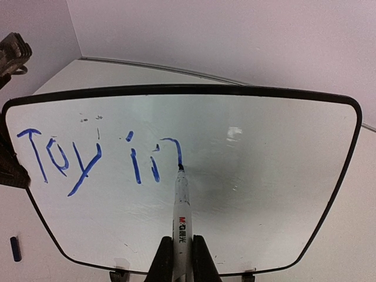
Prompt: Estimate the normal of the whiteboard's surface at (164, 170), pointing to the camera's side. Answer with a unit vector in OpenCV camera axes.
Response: (-0.02, 0.41, -0.91)

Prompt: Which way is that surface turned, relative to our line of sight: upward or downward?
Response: Down.

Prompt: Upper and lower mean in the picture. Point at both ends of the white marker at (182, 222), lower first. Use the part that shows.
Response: (182, 281) and (182, 164)

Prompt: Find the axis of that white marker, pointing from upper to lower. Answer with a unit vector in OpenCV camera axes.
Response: (0.02, 0.46, -0.89)

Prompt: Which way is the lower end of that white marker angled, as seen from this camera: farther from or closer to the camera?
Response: Closer.

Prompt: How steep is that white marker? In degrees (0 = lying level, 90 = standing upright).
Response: 21 degrees.

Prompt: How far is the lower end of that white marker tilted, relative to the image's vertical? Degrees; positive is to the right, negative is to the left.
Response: 0

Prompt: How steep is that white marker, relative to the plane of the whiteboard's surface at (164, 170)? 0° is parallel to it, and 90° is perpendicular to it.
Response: 86 degrees.

